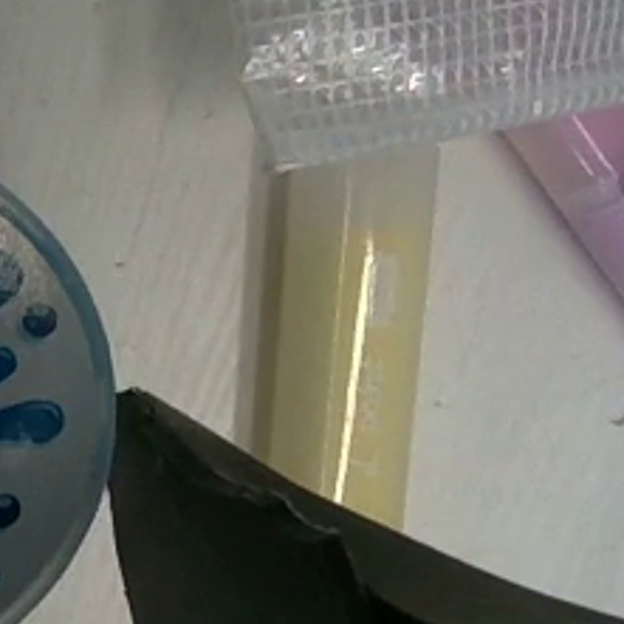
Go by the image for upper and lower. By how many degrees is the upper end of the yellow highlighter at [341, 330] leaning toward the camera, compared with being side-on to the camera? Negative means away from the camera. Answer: 8
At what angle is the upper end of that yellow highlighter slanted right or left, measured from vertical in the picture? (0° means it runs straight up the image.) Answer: right by 5 degrees
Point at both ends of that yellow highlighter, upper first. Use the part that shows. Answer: [357, 144] and [324, 515]
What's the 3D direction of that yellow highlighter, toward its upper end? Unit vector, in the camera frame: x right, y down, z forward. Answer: [0.08, -0.99, -0.13]
